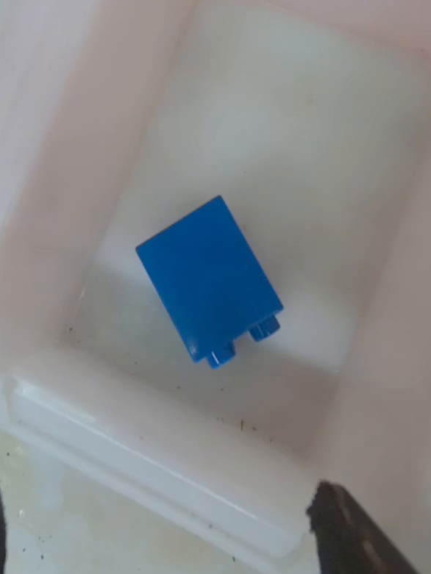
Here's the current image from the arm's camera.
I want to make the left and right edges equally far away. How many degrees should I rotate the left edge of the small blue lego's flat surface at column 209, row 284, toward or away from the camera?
Turn it 2 degrees toward the camera
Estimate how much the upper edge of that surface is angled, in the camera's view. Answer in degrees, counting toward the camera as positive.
-2
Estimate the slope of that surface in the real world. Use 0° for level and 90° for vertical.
1 degree
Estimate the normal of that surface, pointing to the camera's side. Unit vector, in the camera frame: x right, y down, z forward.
(-0.02, -0.02, -1.00)
